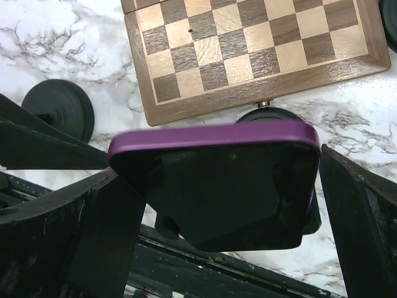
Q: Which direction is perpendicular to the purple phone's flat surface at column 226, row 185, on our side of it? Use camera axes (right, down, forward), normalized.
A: x=-0.08, y=0.83, z=-0.55
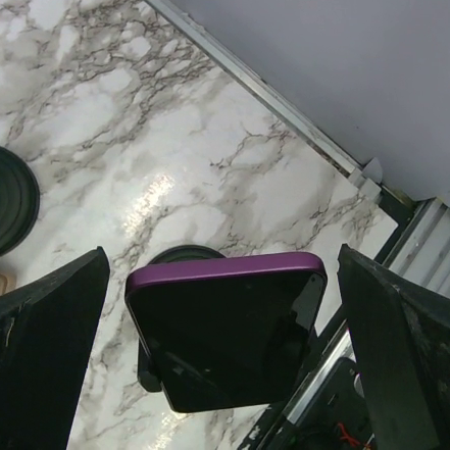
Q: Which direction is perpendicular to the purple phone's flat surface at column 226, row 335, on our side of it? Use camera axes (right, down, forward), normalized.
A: x=0.13, y=0.75, z=-0.65
